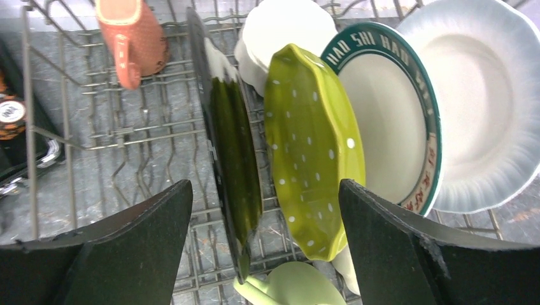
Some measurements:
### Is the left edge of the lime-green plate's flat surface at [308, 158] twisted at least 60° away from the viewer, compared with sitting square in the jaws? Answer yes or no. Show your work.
Normal (right, down, forward): (-0.97, 0.13, -0.21)
Line between the fingertips: (1.00, 0.00, 0.00)
Result: Yes.

